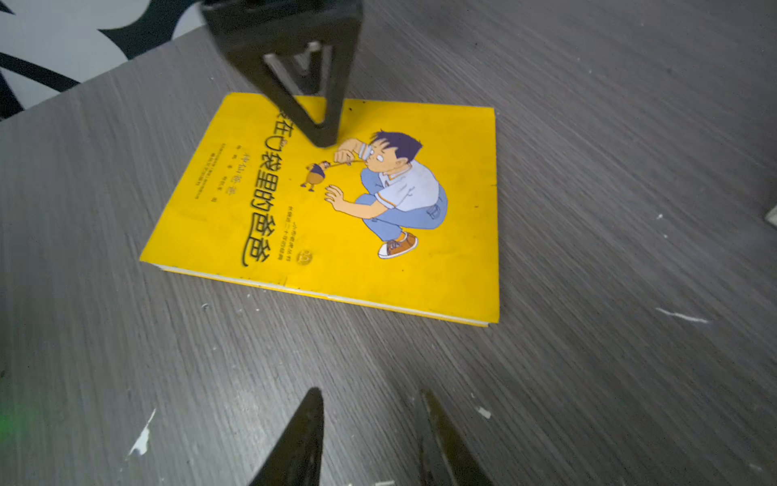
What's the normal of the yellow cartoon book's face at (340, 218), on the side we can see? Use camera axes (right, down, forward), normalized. [-0.02, -0.42, -0.91]
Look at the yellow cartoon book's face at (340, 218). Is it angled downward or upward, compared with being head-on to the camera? upward
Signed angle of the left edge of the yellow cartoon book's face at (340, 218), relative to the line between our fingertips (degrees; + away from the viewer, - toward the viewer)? 5
